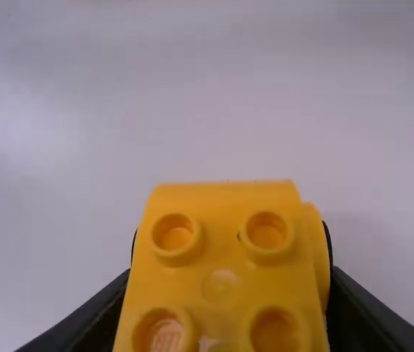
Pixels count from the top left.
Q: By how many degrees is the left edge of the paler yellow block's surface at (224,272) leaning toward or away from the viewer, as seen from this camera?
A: Away from the viewer by 1°.
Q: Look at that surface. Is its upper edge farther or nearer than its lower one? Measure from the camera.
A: Farther.
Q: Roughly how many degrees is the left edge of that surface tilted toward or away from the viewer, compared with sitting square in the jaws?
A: Toward the viewer by 1°.
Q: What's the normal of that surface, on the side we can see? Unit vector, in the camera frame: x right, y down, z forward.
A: x=-0.07, y=-0.56, z=-0.83
